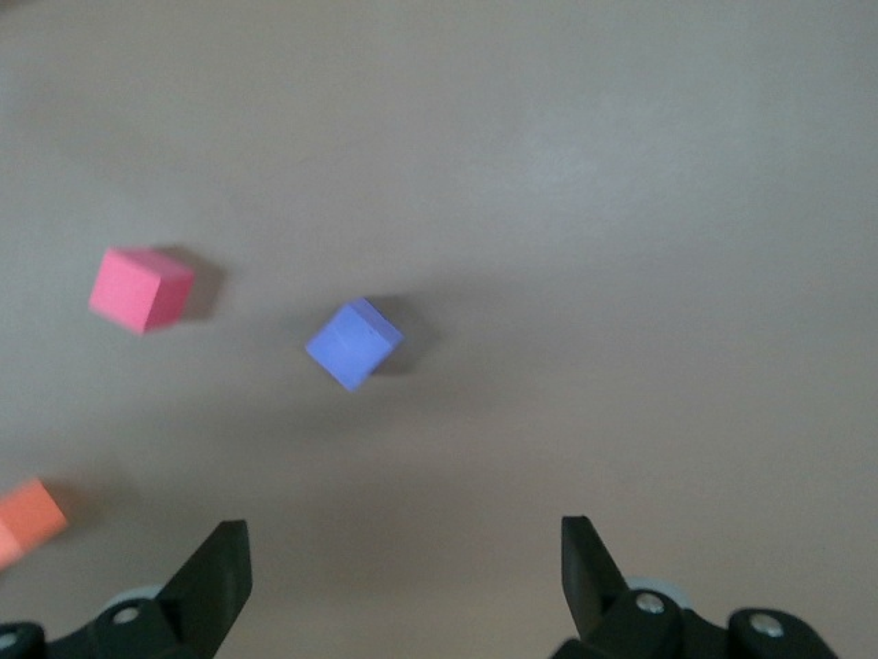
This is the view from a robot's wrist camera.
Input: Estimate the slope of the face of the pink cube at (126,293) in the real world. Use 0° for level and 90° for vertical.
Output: 2°
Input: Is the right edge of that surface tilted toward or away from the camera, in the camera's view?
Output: Toward
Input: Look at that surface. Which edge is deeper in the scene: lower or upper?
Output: Lower
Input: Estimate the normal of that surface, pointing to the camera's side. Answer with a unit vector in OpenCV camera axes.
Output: [-0.15, 0.17, -0.97]
